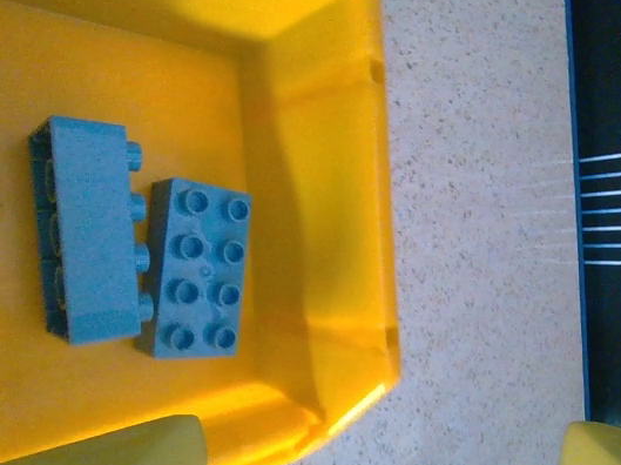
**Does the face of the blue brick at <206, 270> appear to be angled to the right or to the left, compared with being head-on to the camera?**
Right

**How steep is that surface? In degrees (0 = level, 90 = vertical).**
3 degrees

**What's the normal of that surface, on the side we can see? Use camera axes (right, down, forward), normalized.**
(0.57, -0.03, -0.82)

